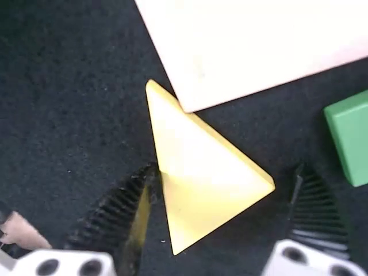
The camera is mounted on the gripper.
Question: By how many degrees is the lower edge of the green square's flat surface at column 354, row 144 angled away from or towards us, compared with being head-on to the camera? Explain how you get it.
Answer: Normal (right, down, forward): (-0.11, 0.47, -0.88)
Result: 32 degrees away

